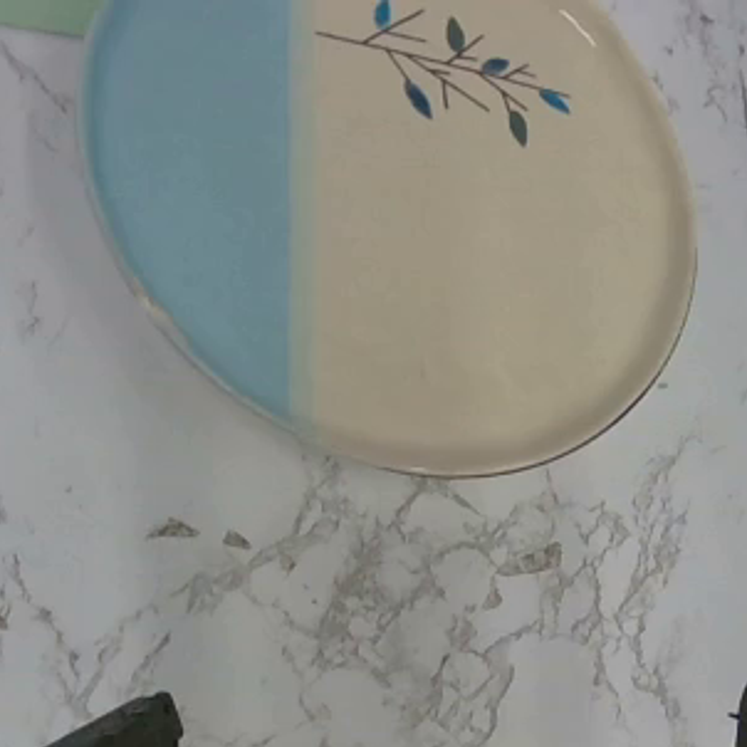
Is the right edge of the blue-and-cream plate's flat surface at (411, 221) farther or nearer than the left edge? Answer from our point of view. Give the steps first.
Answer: Normal (right, down, forward): (0.28, -0.36, -0.89)
Result: Farther
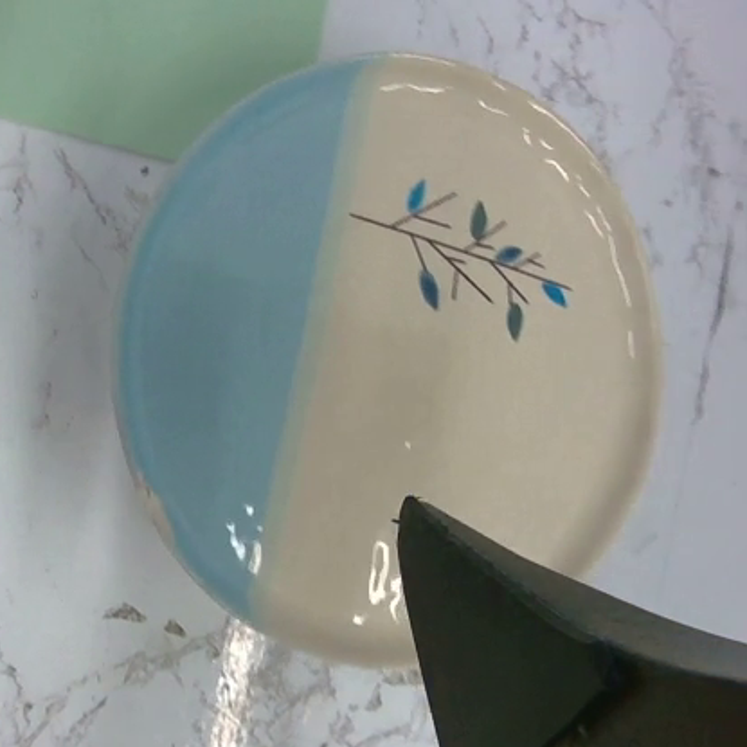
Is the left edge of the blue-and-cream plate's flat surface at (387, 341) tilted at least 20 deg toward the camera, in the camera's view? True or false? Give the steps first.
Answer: Normal (right, down, forward): (0.47, -0.02, -0.88)
Result: True
